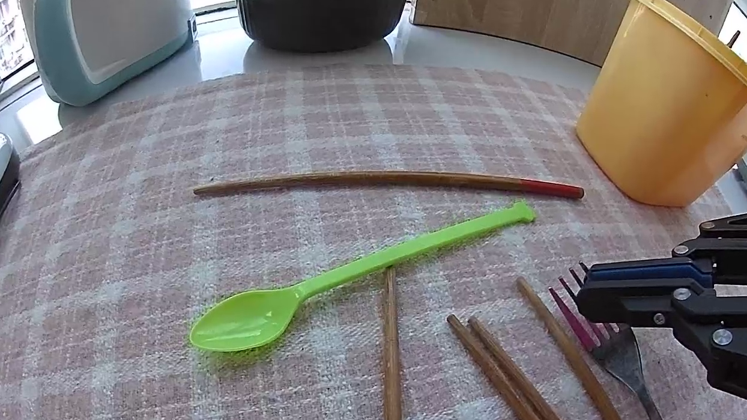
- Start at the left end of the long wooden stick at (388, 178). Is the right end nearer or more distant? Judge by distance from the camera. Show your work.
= Ends: right (583, 194); left (193, 192)
Axis, left to right (right, down, forward): [0.99, -0.02, 0.15]
Result: more distant
